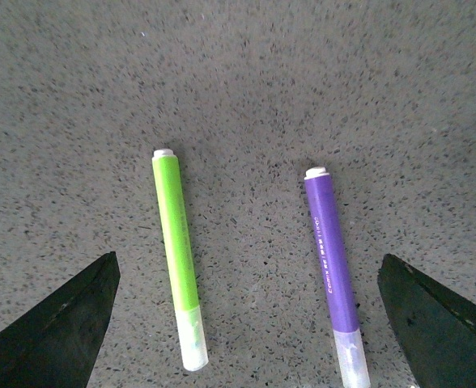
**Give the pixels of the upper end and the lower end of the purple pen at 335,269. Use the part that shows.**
314,167 and 359,387

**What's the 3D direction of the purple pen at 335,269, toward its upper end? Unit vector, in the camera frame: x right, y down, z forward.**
x=-0.20, y=-0.98, z=0.02

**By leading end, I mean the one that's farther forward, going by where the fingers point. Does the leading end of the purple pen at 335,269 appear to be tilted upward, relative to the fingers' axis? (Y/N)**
Y

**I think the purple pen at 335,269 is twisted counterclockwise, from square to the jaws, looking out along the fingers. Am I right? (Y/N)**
Y

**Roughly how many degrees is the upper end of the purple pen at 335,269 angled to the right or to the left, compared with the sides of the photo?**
12 deg left

